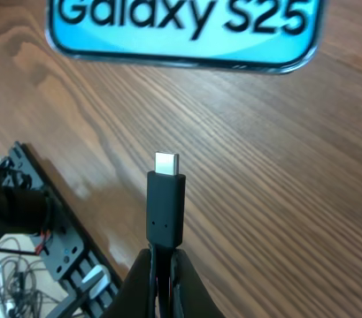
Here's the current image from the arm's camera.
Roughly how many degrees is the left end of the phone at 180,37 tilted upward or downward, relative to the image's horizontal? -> 1 degree up
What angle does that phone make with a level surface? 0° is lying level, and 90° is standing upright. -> 18 degrees
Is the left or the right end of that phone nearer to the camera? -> right
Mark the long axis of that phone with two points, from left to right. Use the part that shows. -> 47,35 and 318,40
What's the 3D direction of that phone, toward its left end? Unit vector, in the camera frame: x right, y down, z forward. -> x=-0.99, y=-0.09, z=0.12
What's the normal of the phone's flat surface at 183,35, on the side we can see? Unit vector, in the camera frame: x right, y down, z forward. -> x=-0.13, y=0.19, z=-0.97
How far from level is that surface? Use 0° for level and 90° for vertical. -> 29 degrees
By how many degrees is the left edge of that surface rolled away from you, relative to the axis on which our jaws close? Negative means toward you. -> 11
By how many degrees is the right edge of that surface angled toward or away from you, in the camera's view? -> 7 degrees toward
